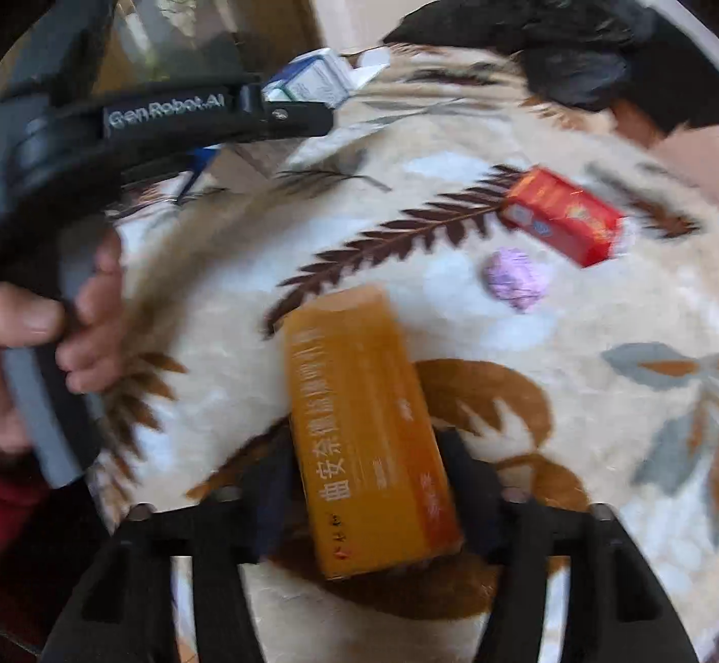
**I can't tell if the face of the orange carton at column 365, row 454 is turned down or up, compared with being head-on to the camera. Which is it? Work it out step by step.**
Normal (right, down, forward): x=-0.13, y=-0.54, z=-0.83
Result: Up.

